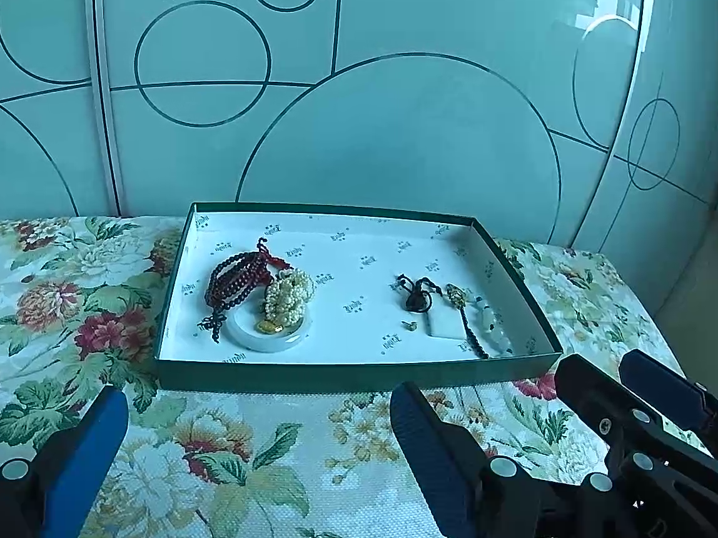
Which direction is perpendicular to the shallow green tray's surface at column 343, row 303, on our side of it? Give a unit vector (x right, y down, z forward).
[0.20, -0.78, -0.60]
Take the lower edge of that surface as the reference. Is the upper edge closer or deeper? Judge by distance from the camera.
deeper
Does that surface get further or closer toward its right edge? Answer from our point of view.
further
